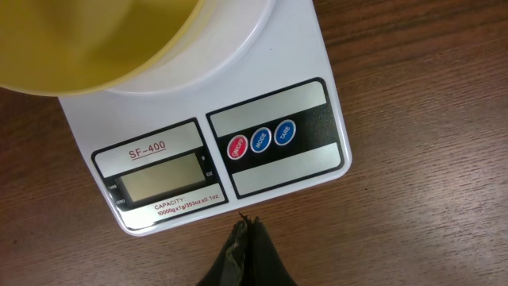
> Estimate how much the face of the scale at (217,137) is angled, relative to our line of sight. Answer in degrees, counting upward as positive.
-13
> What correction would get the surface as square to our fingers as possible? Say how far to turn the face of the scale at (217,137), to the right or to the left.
0 degrees
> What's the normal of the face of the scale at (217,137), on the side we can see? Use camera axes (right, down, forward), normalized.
(0.00, 0.25, -0.97)
